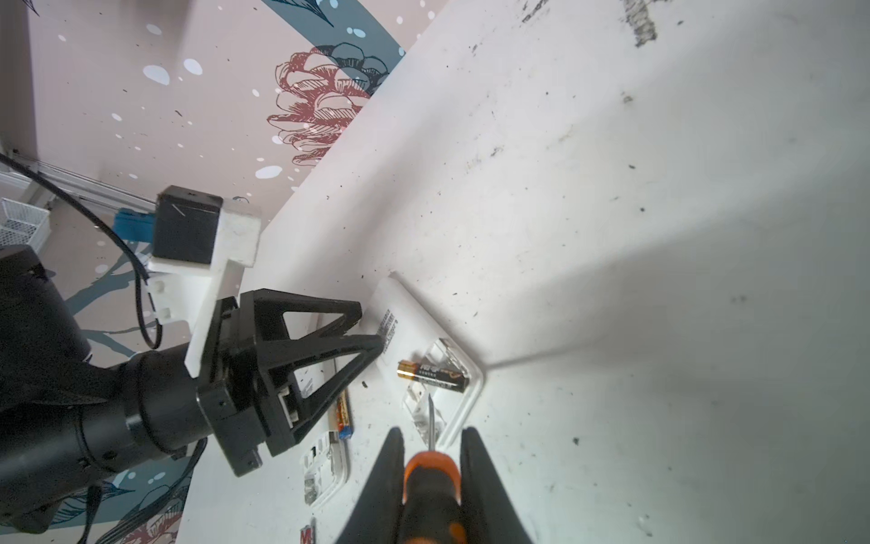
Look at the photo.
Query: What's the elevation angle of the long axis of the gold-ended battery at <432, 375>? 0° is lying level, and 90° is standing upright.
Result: 16°
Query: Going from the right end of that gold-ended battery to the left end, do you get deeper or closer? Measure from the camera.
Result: deeper
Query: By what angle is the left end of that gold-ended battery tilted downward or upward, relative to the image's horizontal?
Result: upward by 13°
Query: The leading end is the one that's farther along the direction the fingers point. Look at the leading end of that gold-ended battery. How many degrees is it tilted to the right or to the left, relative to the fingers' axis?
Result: to the left by 61°
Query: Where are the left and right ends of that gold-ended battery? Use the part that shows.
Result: <397, 367> and <467, 383>
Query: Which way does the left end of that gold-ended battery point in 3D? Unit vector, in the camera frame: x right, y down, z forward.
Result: [-0.86, -0.03, 0.51]
